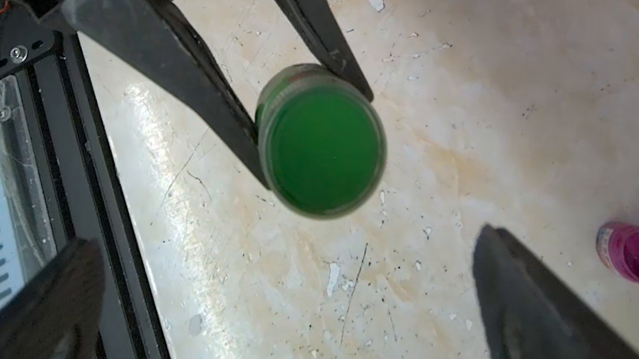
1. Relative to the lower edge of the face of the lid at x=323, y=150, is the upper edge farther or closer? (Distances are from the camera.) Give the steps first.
Normal (right, down, forward): [0.12, 0.30, -0.95]
Result: closer
